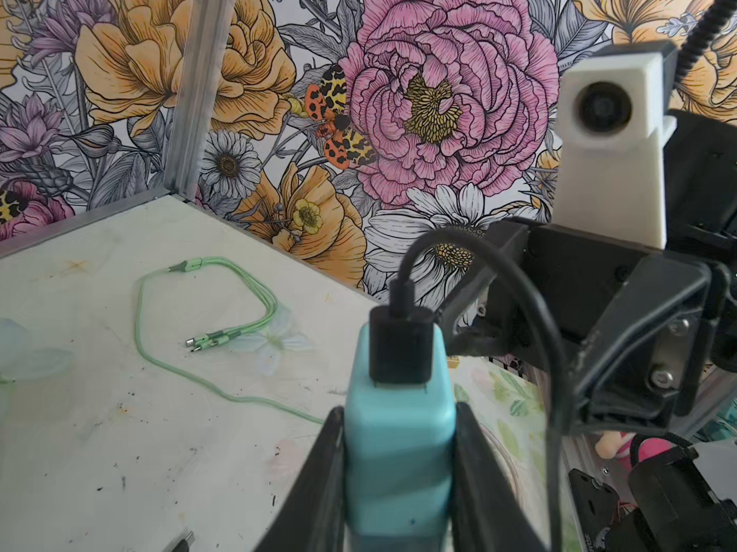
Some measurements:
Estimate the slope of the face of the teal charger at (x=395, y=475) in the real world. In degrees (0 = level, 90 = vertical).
75 degrees
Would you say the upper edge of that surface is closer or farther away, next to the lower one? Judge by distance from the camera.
closer
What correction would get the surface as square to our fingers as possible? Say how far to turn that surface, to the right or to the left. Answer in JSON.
{"turn": "left", "degrees": 1}
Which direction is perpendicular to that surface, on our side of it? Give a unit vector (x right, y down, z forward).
x=-0.05, y=0.30, z=-0.95
